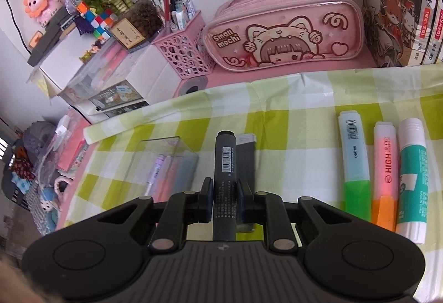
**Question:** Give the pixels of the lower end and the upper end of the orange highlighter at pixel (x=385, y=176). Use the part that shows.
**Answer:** (x=381, y=230) and (x=382, y=121)

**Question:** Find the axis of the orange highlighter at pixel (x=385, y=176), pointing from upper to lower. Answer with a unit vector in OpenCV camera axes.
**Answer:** [-0.34, 0.86, -0.38]

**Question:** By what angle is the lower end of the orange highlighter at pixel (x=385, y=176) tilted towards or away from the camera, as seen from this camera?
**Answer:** 24 degrees towards the camera

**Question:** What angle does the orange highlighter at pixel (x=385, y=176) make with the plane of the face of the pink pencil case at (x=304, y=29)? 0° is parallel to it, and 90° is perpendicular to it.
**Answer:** 79 degrees

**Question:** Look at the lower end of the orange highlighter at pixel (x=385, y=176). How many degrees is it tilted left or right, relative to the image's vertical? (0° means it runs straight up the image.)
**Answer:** 1 degree left

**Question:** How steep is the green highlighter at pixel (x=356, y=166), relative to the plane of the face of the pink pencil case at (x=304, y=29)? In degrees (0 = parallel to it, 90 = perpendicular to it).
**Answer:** 85 degrees

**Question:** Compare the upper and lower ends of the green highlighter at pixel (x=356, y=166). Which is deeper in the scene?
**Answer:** the upper end

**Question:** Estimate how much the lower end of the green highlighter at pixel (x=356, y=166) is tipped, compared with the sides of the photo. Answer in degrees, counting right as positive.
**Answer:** 4

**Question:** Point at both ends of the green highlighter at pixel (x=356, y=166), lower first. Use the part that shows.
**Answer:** (x=357, y=222) and (x=348, y=110)

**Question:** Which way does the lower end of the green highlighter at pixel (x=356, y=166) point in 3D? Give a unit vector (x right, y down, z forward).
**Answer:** [-0.22, 0.87, -0.44]

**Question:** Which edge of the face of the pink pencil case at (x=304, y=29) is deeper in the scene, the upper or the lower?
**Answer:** the lower edge

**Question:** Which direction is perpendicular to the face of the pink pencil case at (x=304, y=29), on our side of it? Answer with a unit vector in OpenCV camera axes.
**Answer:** [-0.19, 0.84, -0.51]

